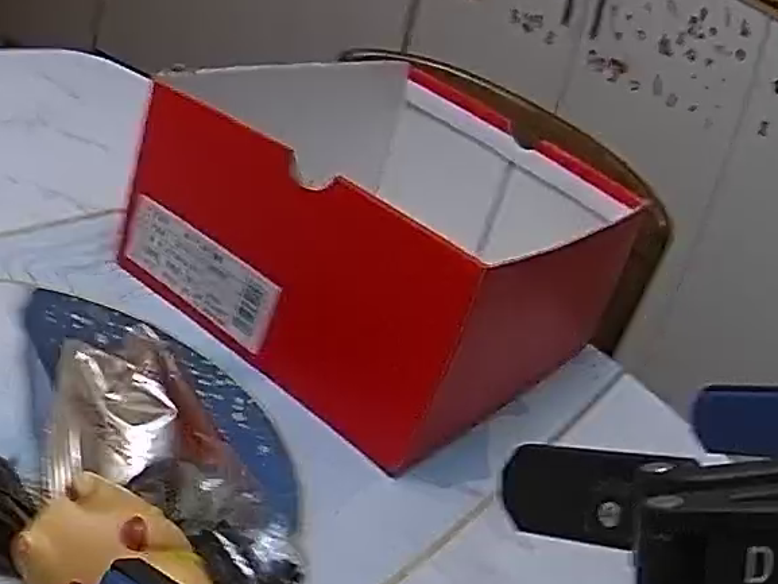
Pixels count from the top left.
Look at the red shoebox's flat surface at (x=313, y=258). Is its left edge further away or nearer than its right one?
Further away.

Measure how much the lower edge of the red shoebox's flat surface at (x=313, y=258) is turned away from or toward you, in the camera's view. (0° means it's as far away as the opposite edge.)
Away from me by 11°.

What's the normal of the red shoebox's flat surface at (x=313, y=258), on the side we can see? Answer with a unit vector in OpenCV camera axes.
x=-0.50, y=0.18, z=-0.84

